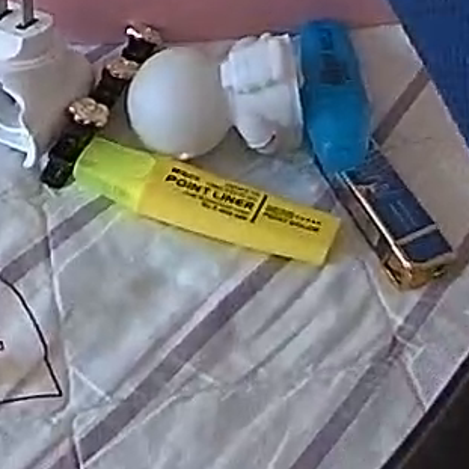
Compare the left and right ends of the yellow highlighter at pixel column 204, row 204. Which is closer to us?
the right end
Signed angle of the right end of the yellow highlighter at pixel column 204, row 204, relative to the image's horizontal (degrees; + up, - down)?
-18
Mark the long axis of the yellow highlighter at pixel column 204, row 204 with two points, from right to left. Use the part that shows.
column 333, row 242 and column 77, row 159
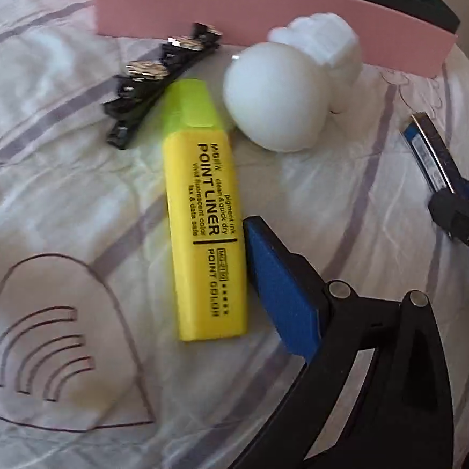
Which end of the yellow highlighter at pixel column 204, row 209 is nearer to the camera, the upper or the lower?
the lower end
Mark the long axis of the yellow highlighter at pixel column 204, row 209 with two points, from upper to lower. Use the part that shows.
column 185, row 79 and column 212, row 339
